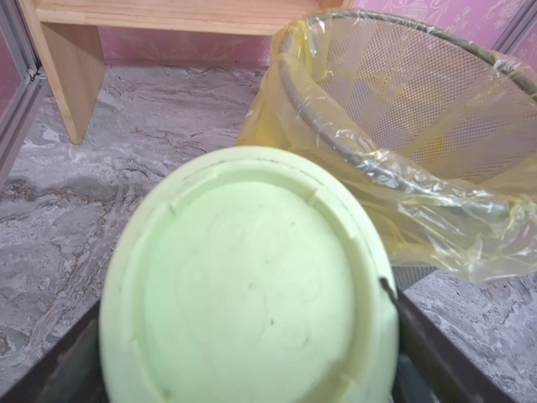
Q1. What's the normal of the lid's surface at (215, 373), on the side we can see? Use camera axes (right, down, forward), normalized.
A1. (0.05, -0.35, -0.94)

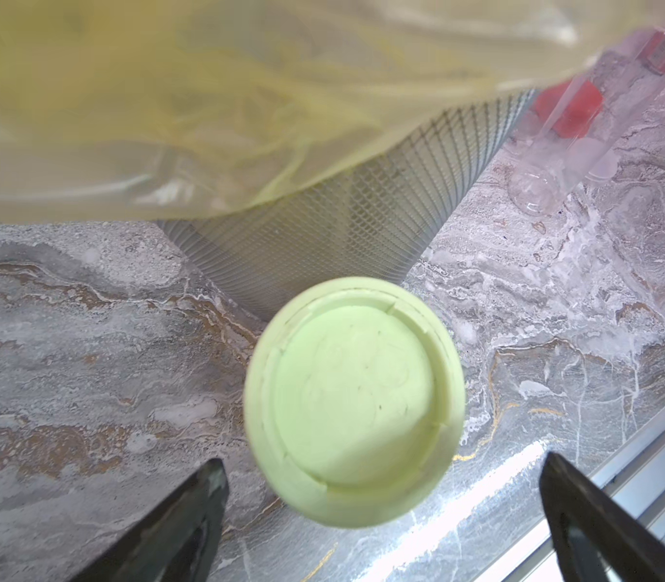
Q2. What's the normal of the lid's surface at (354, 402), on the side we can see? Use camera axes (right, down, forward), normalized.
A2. (0.03, -0.32, -0.95)

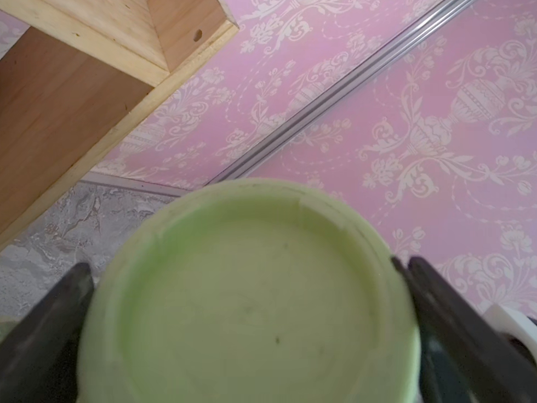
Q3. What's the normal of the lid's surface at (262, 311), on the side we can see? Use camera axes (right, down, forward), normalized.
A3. (-0.09, -0.57, -0.81)

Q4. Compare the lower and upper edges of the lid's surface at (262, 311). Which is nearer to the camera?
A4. Lower

